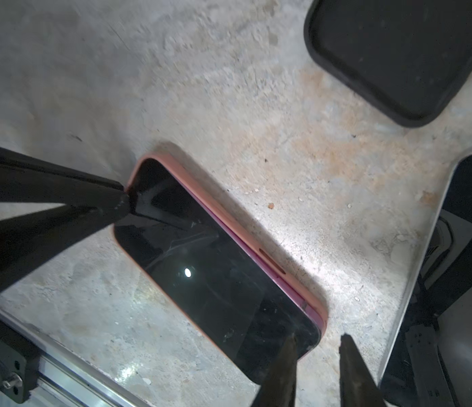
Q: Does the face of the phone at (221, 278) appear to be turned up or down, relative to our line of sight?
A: Down
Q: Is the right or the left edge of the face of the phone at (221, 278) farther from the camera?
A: Left
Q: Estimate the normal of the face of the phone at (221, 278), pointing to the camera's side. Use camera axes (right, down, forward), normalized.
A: x=-0.55, y=0.19, z=-0.81
